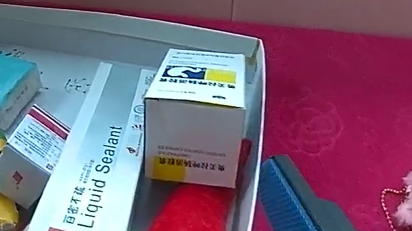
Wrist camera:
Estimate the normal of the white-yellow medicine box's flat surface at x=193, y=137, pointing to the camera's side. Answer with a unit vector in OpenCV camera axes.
(-0.10, 0.44, -0.89)

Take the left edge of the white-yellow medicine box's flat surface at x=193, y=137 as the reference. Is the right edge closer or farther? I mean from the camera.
Closer

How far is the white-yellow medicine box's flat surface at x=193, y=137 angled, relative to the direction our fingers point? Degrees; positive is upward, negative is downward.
-5

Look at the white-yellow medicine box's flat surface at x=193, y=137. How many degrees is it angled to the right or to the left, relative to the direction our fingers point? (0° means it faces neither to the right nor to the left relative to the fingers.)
16 degrees left

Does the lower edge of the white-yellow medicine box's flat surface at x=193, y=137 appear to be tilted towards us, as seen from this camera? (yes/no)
No

